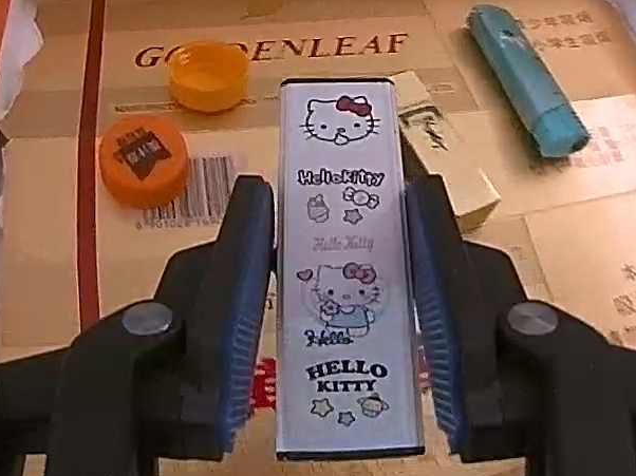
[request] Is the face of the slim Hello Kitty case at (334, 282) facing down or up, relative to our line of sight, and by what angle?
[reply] 14° up
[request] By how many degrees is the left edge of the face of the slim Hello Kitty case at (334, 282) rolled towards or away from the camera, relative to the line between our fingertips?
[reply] 5° towards
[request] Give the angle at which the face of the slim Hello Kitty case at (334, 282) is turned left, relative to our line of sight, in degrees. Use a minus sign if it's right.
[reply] -5
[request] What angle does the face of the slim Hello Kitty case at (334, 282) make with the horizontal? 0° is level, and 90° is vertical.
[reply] 11°
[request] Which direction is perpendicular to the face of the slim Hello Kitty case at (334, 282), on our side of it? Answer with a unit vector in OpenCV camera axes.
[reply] [0.07, -0.31, -0.95]
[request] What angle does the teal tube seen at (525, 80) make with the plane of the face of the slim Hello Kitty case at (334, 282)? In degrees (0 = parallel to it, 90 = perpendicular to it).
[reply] 12°
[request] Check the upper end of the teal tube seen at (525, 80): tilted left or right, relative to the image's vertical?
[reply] left
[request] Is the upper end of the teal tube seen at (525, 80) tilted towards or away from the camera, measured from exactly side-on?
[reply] away
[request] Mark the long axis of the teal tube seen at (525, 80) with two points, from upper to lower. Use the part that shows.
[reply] (479, 3) and (570, 157)
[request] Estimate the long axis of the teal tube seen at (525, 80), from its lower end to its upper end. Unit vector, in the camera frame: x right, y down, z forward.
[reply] [-0.22, -0.85, 0.47]
